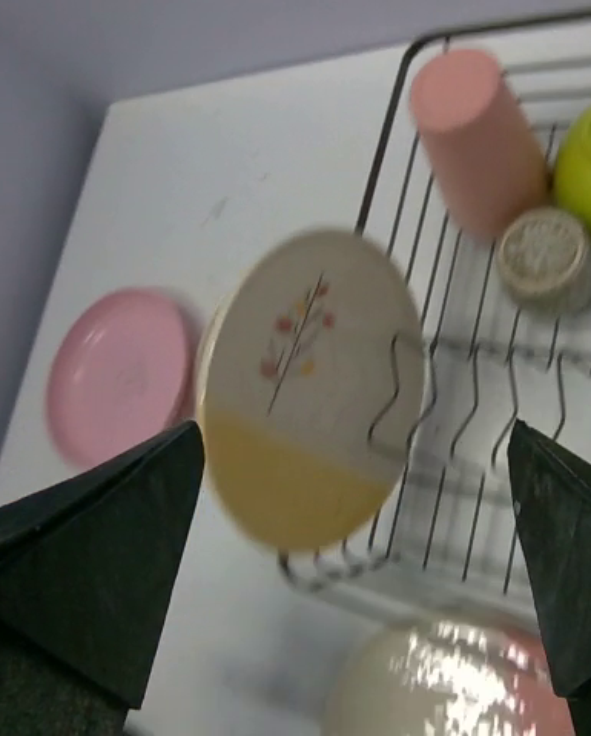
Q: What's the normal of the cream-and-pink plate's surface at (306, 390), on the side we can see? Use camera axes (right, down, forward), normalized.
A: (0.65, 0.09, -0.76)
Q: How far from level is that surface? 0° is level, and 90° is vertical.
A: 76°
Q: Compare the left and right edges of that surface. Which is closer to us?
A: Left
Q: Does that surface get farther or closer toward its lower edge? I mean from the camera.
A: Farther
